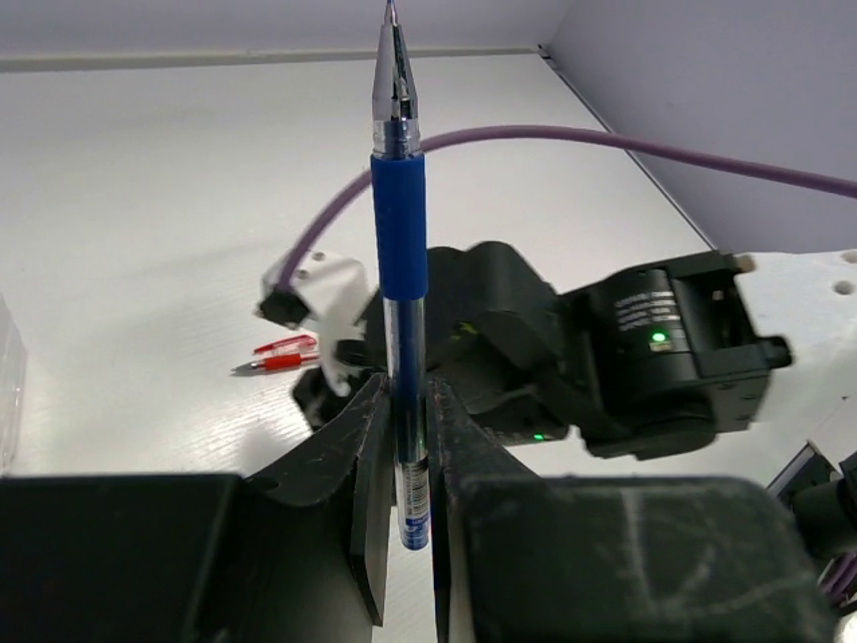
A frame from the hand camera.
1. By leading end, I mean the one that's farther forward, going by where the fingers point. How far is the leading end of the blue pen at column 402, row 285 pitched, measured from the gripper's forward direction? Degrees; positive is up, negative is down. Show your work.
Ends: upper column 389, row 0; lower column 415, row 548
Axis, lower to upper (right, down, forward): x=-0.02, y=-0.84, z=-0.54
Fingers: x=0.00, y=-0.77, z=0.64
Result: 73
